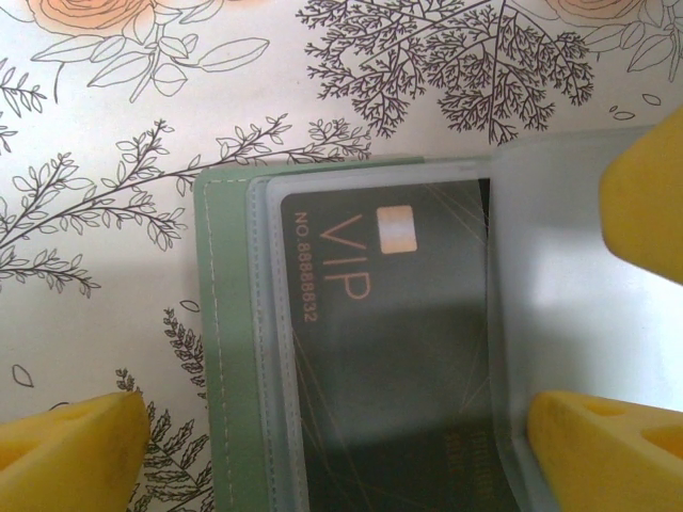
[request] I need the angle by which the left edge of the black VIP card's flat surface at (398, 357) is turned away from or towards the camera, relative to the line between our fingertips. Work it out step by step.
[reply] Normal (right, down, forward): x=0.04, y=-0.12, z=-0.99
Line between the fingertips: x=1.00, y=-0.02, z=-0.02
Result: Towards by 4 deg
